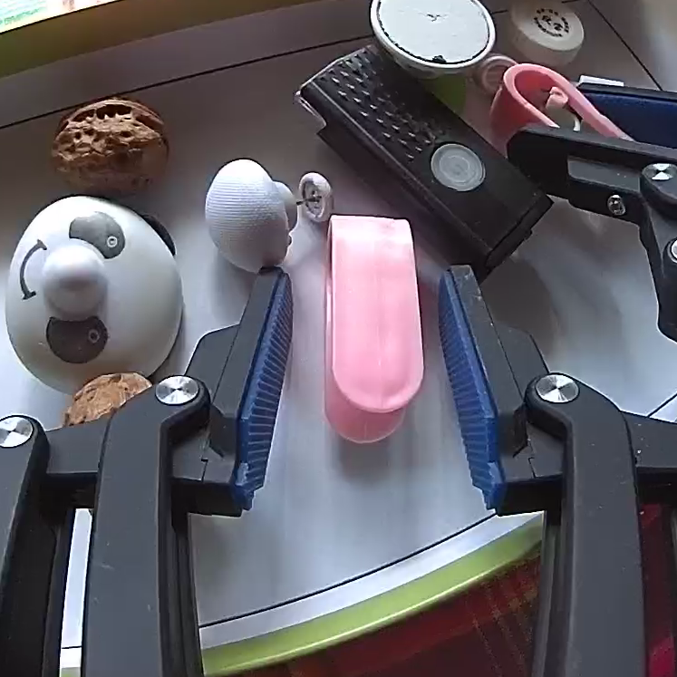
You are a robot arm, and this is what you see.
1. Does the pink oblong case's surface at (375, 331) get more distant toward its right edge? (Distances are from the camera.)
yes
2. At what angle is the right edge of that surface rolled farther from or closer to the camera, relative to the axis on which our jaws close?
farther from the camera by 7 deg
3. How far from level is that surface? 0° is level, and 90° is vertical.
5 deg
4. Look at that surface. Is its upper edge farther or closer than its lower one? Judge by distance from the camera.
farther
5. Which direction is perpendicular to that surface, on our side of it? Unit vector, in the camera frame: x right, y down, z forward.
(0.10, -0.34, -0.93)
